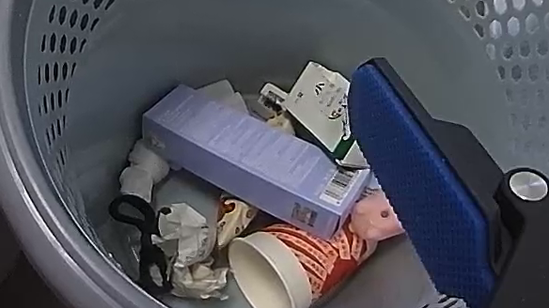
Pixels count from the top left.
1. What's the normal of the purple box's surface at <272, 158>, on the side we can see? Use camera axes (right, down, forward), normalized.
[0.10, -0.64, -0.76]
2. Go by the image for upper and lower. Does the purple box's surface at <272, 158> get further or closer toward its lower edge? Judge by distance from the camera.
Closer
